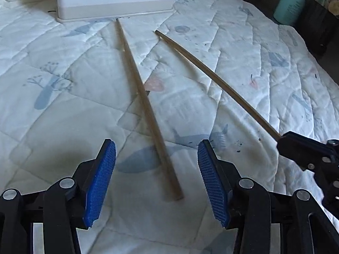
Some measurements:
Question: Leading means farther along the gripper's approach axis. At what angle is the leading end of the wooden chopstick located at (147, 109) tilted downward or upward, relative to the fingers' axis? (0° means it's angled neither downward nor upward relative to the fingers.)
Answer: Up by 35 degrees

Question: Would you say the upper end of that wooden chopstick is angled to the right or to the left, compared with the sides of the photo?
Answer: Left

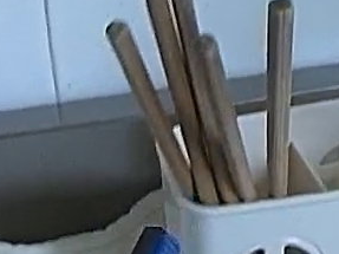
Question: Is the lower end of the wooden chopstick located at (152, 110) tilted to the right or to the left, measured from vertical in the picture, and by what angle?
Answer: Right by 24 degrees

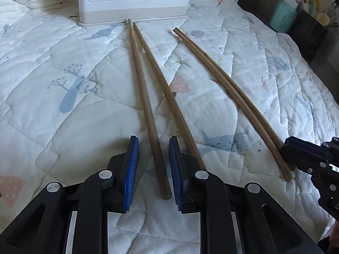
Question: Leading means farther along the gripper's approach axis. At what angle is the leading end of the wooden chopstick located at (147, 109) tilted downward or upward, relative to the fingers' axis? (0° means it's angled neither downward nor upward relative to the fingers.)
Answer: Up by 38 degrees

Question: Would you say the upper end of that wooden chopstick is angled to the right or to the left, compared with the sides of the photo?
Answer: Left

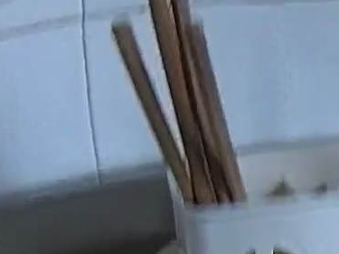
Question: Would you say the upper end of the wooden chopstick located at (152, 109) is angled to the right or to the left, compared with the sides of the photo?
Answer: Left

